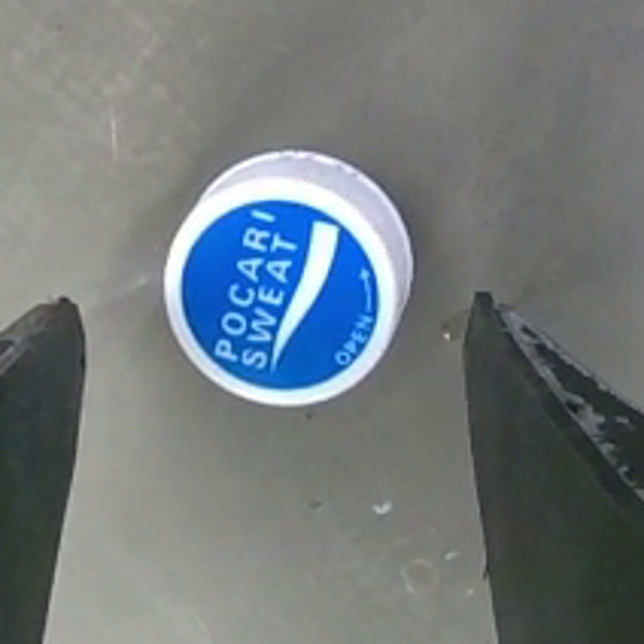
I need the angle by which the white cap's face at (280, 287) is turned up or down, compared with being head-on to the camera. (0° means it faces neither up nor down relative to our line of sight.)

18 deg down

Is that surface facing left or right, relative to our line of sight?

left

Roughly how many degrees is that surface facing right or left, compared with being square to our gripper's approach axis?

11 deg left

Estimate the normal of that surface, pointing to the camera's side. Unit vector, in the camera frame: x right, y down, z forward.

[-0.13, 0.33, -0.93]

